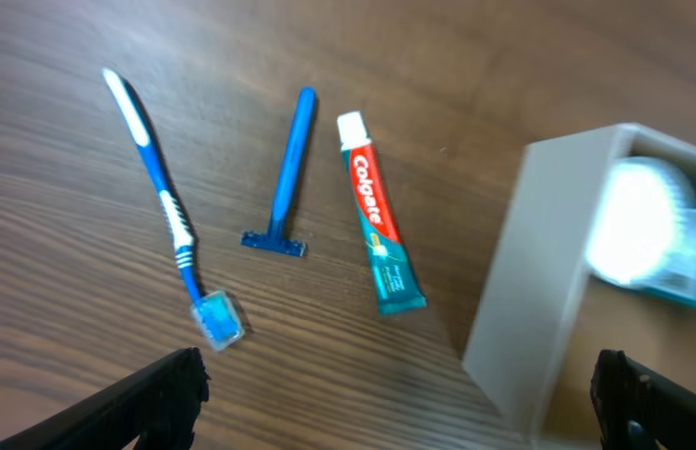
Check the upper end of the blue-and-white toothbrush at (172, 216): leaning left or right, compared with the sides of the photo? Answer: left
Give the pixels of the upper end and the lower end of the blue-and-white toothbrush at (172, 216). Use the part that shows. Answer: (116, 66) and (222, 348)
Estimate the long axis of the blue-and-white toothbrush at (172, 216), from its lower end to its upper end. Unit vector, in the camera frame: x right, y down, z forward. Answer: [-0.31, -0.95, -0.08]
